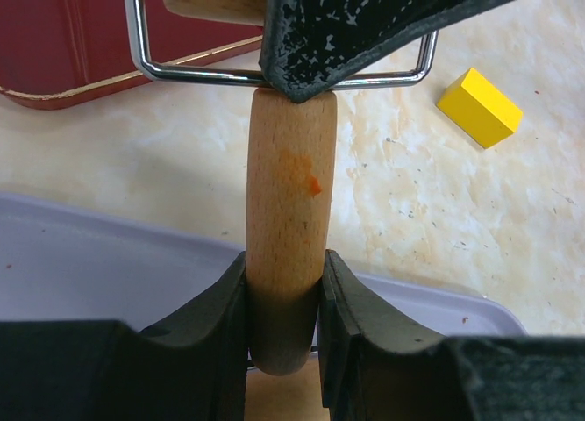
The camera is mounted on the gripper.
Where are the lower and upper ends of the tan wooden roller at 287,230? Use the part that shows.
277,374 and 296,90

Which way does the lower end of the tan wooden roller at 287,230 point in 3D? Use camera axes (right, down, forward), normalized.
(-0.07, 0.91, 0.40)

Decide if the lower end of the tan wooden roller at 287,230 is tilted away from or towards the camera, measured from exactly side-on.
away

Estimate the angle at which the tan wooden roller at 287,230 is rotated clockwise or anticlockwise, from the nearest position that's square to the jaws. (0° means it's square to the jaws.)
4° clockwise

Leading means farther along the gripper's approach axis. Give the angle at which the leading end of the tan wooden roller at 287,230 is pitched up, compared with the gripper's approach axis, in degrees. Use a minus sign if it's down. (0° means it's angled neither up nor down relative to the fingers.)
64

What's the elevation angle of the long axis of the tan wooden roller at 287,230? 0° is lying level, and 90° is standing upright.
42°

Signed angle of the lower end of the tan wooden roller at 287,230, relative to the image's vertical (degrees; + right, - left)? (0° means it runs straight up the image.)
-4

